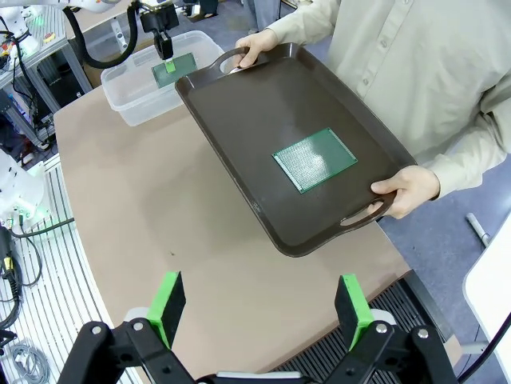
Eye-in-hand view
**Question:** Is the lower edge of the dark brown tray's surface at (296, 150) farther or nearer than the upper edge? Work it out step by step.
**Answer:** Normal (right, down, forward): x=0.04, y=-0.45, z=-0.89
Result: nearer

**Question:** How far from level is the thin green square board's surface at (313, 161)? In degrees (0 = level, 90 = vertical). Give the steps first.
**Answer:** Normal (right, down, forward): x=0.03, y=-0.46, z=-0.89
Up: x=0.00, y=-0.44, z=-0.90
Result: 2°

